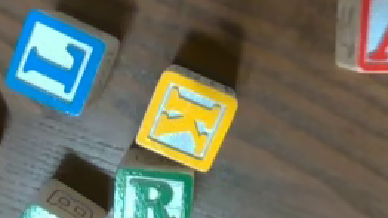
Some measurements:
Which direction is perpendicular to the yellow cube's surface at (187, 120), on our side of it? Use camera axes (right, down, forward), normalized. [-0.03, 0.15, -0.99]
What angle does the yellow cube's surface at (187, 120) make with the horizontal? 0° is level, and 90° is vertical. 0 degrees
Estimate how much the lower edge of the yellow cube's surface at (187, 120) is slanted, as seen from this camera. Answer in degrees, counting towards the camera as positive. -10
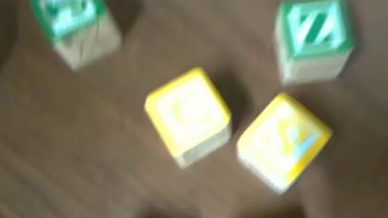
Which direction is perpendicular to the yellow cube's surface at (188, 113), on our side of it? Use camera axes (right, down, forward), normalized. [-0.12, -0.29, -0.95]
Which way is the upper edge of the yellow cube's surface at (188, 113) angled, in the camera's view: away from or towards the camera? away from the camera
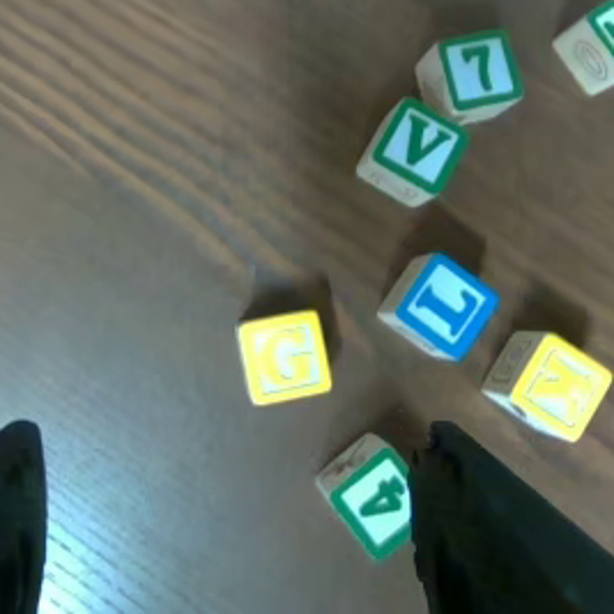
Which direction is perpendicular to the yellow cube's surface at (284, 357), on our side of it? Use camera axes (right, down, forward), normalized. [0.12, 0.01, -0.99]
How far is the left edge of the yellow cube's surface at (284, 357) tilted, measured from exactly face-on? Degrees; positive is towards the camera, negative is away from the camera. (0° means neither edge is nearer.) 5
